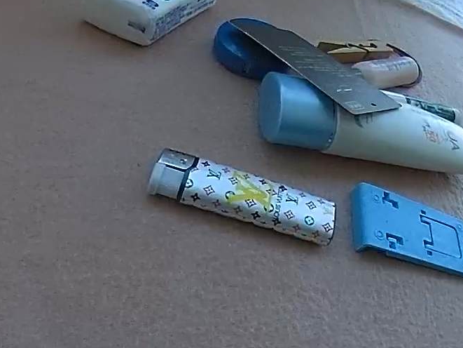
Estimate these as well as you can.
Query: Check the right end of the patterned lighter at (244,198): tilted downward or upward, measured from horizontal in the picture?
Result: Downward
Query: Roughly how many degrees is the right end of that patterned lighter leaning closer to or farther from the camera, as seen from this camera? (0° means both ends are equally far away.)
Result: Farther from the camera by 6°
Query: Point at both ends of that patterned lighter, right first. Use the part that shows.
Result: (335,228) and (152,170)
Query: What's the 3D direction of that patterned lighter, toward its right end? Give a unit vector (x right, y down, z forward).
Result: (0.95, 0.32, 0.06)
